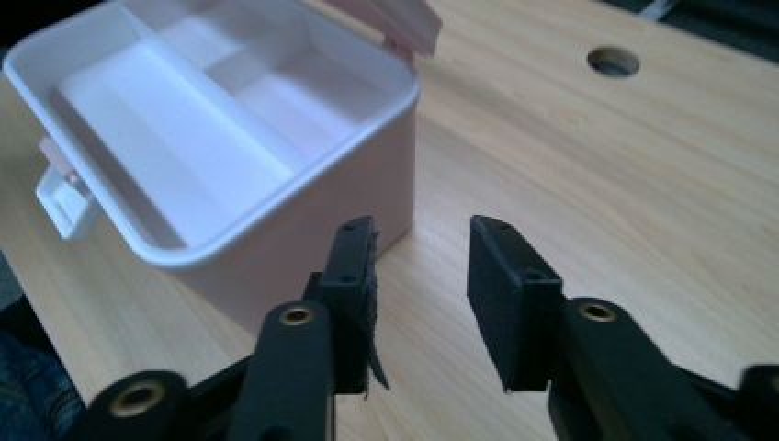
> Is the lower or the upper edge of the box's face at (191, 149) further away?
upper
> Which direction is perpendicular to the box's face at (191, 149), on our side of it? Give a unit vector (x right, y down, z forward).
[-0.07, -0.52, -0.85]
